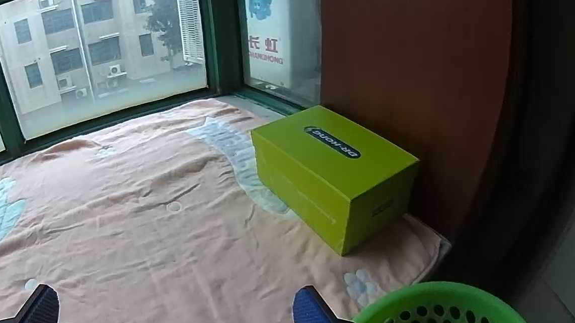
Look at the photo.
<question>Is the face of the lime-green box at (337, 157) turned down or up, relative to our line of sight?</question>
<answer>Up.</answer>
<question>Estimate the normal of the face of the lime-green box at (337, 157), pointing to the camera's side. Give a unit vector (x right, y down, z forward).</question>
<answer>[-0.05, -0.84, -0.54]</answer>
